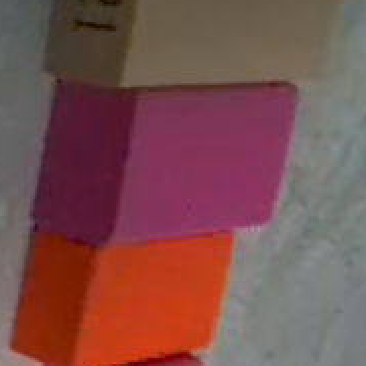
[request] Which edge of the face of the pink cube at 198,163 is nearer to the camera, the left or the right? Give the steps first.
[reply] Normal (right, down, forward): [0.88, 0.23, -0.42]
Result: Left
